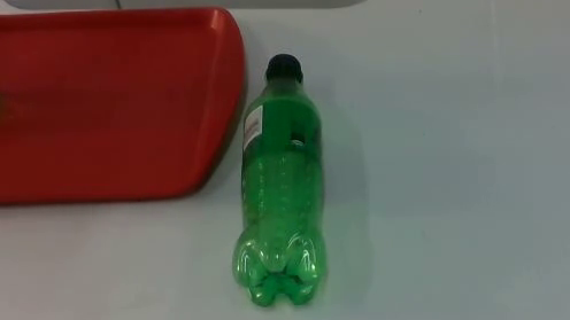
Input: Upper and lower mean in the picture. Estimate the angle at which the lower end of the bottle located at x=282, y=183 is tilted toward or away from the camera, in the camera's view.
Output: 40° toward.
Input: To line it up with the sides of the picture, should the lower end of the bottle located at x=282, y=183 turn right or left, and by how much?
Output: Turn it 2° right.
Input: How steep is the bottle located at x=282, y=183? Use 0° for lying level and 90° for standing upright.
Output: 7°.
